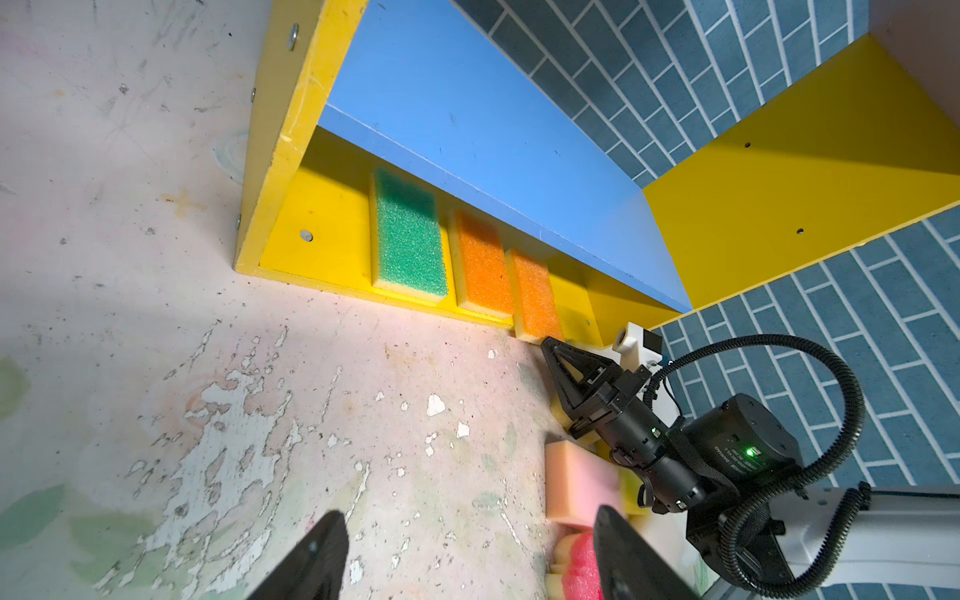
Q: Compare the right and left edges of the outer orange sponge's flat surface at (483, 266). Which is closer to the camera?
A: left
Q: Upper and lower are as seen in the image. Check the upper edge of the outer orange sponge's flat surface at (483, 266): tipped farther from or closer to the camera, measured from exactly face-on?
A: farther
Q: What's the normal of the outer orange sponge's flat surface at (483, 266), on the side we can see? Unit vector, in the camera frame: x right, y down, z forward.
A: [0.65, -0.40, -0.64]
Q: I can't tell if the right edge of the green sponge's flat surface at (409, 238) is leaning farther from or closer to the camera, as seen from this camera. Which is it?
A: farther
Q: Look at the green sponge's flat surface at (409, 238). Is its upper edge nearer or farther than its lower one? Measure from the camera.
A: farther
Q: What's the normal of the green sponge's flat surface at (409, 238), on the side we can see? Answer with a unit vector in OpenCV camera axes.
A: [0.64, -0.42, -0.65]
